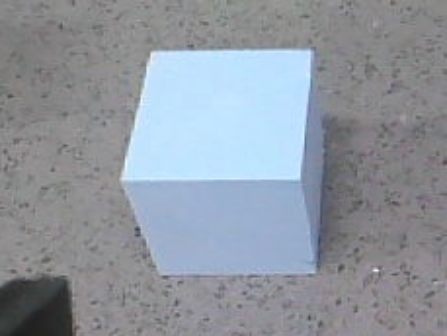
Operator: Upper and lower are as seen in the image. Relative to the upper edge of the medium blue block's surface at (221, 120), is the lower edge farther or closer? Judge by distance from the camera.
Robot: Closer.
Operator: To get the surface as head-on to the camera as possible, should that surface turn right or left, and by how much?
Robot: Turn it 12° right.
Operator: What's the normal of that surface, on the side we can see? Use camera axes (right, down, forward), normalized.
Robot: [-0.16, -0.61, -0.78]
